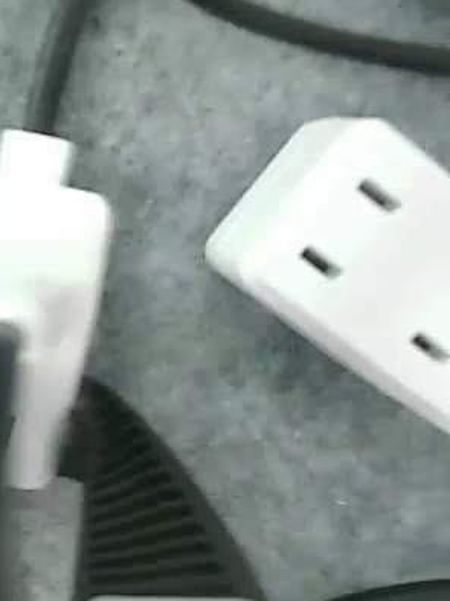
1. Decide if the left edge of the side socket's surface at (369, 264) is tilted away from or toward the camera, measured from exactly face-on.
toward
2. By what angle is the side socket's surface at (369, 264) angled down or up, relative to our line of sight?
10 degrees down
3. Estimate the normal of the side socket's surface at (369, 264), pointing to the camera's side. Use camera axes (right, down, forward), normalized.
(0.26, 0.20, -0.95)
